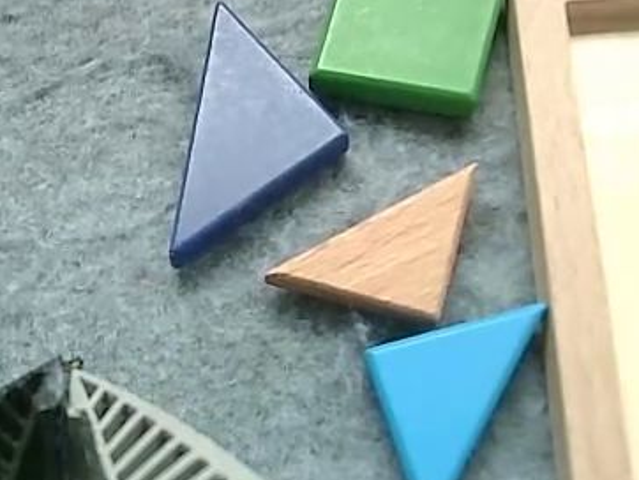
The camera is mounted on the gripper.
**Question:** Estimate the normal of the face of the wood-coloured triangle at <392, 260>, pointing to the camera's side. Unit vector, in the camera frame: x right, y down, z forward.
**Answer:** x=-0.01, y=-0.36, z=-0.93

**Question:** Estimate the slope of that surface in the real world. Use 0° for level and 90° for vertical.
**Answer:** 0 degrees

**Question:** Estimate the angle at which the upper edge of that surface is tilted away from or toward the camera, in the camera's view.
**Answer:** 20 degrees away

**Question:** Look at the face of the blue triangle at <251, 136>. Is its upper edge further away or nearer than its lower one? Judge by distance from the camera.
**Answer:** further away

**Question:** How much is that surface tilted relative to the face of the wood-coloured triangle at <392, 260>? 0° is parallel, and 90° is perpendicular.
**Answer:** 1 degree

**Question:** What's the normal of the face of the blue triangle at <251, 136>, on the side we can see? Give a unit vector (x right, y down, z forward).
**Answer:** x=0.01, y=-0.36, z=-0.93

